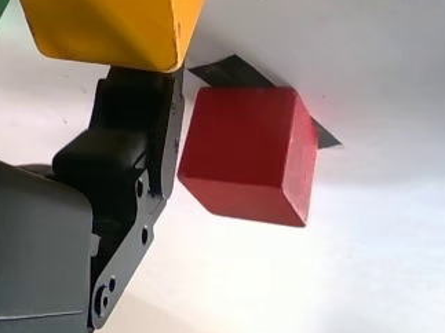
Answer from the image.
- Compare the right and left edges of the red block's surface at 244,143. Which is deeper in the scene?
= left
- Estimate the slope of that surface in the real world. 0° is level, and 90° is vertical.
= 89 deg
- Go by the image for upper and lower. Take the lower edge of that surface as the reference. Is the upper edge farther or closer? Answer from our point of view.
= farther
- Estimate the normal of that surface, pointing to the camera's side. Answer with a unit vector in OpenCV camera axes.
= (-0.30, -0.42, -0.86)
